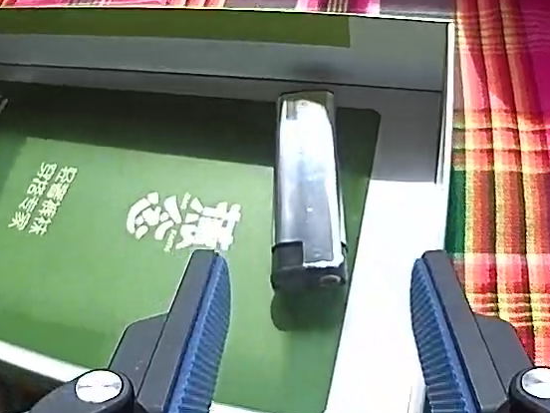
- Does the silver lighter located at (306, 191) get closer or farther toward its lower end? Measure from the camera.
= Closer.
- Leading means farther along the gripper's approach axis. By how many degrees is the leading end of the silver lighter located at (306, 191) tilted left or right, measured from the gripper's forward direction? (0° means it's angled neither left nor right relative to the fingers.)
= Left by 3°.
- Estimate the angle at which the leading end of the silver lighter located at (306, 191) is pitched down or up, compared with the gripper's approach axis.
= Up by 31°.
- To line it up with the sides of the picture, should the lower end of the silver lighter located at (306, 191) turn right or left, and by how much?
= Turn it left by 3°.
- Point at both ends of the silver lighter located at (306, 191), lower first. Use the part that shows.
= (311, 291) and (302, 91)
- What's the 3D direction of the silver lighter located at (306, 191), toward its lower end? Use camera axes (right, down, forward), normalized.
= (0.00, 0.82, -0.58)
